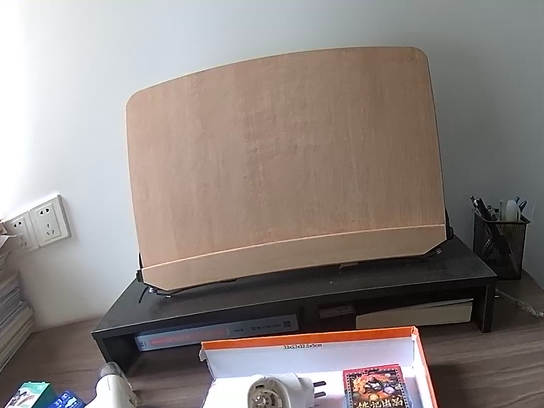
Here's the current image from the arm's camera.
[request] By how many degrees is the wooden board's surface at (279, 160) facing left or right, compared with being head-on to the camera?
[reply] 7 degrees left.
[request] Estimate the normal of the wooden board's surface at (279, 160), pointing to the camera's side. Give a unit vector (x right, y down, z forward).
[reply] [-0.14, -0.03, -0.99]
